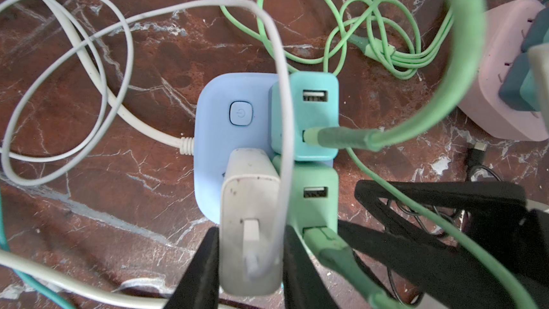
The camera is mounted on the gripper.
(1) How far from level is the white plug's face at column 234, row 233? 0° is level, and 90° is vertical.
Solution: 9°.
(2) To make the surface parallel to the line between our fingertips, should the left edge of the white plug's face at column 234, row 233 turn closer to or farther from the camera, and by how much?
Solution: Turn it farther from the camera by 6°.
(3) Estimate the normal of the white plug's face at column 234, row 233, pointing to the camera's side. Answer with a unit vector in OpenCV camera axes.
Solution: [0.22, 0.01, -0.97]
